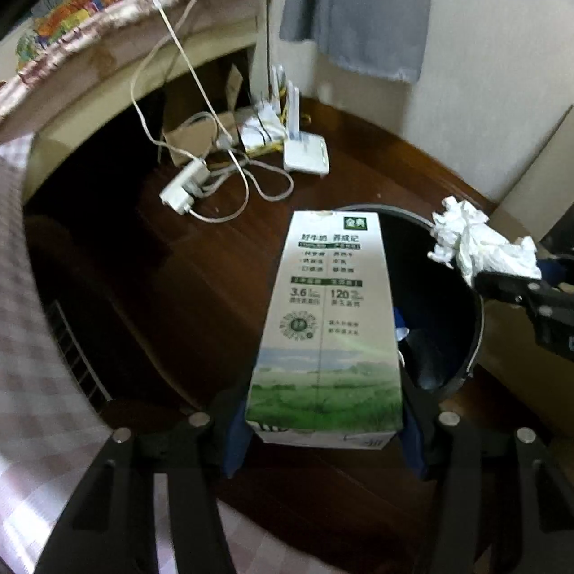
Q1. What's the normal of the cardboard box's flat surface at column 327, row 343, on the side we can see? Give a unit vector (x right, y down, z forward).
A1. x=-0.11, y=-0.68, z=-0.72

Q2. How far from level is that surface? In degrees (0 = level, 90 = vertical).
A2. 22 deg

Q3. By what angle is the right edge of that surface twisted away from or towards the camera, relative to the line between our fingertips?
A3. towards the camera by 2 deg

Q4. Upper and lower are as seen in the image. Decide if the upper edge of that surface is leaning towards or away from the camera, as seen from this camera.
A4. away from the camera

